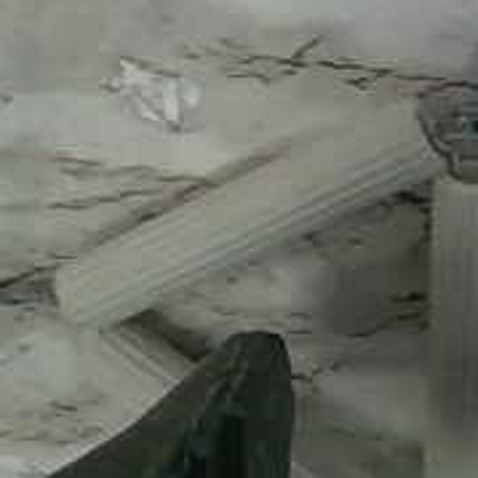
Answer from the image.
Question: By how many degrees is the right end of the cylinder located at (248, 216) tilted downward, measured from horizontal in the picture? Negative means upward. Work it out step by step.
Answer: Ends: right (426, 126); left (61, 311)
Result: -27

